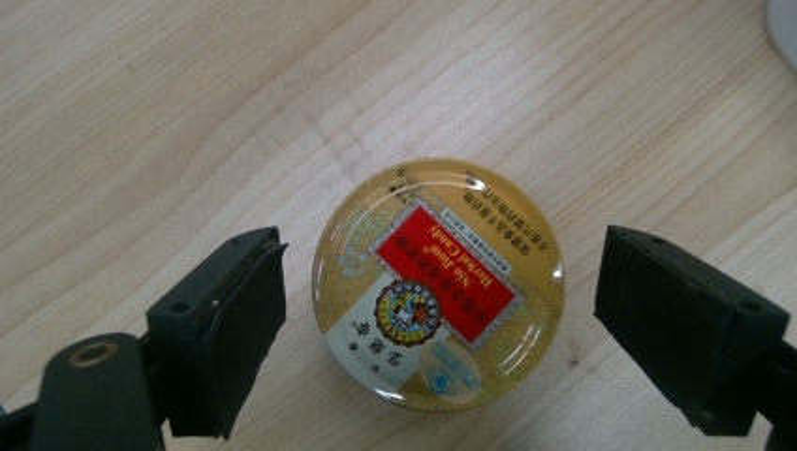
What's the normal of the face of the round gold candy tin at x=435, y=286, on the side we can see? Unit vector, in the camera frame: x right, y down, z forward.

x=-0.05, y=-0.07, z=-1.00

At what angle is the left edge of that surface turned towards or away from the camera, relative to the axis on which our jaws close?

3° away from the camera

